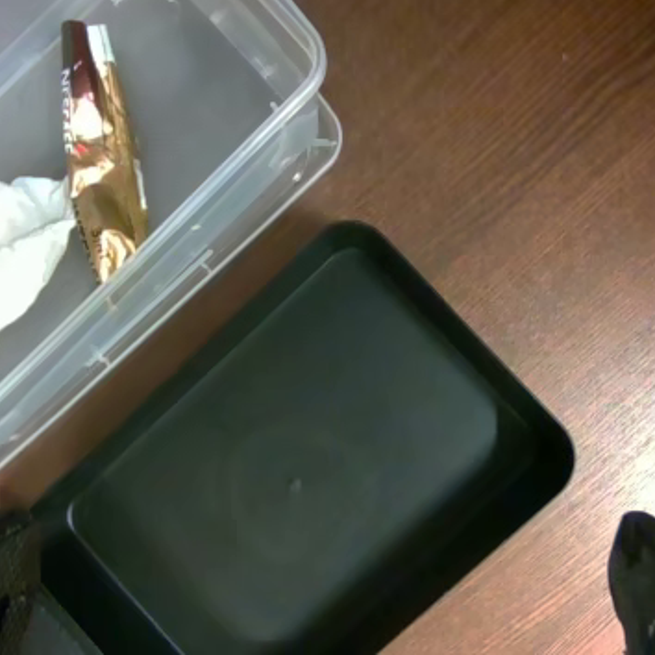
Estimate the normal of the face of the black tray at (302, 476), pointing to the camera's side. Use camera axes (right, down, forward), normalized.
x=-0.06, y=-0.01, z=-1.00
